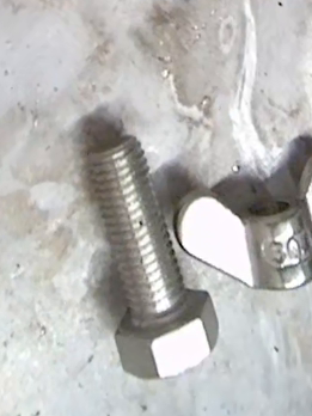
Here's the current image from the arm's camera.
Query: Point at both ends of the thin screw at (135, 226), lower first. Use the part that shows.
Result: (164, 318) and (107, 142)
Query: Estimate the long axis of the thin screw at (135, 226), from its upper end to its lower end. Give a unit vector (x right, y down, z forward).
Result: [0.34, 0.90, 0.27]
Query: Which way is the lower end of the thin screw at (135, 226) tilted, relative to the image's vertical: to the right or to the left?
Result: Right.
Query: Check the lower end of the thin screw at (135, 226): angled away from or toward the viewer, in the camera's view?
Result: Away.
